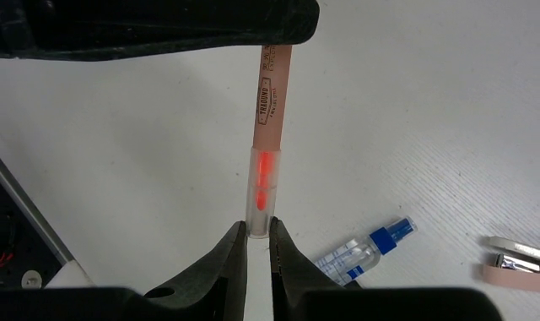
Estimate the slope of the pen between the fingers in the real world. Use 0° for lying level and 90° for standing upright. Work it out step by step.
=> Ends: lower 256,238; upper 278,44
Axis, upper to lower (right, down, forward): (-0.11, 0.91, 0.39)
Up: (-0.23, -0.19, -0.95)
Result: 32°
